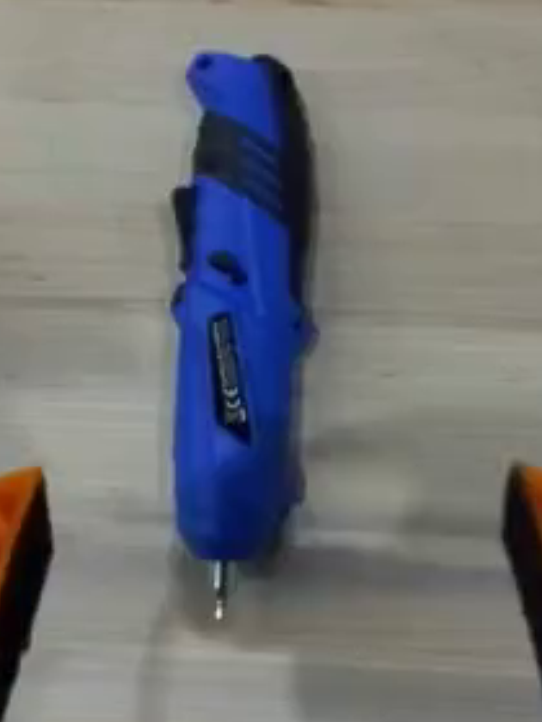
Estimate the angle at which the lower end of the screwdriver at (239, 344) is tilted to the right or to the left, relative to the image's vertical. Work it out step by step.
Ends: lower (226, 617); upper (253, 54)
Result: Left by 3 deg.

